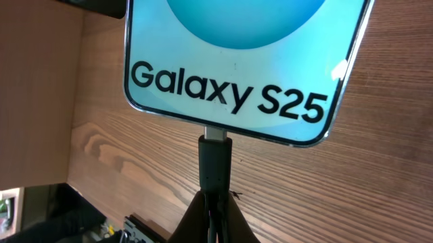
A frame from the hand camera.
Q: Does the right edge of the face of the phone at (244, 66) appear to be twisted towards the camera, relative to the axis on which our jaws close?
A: Yes.
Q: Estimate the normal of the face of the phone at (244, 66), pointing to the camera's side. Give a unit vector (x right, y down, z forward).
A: (-0.25, 0.17, -0.95)
